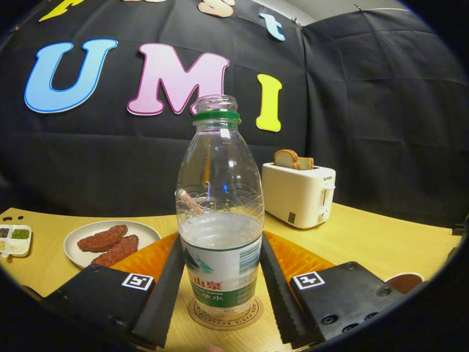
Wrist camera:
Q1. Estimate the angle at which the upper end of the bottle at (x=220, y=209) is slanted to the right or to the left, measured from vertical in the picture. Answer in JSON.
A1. {"direction": "left", "degrees": 3}

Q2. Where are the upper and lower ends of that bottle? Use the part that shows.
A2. (x=215, y=94) and (x=228, y=319)

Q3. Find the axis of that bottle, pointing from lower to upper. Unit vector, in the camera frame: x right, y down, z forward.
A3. [-0.04, -1.00, 0.00]

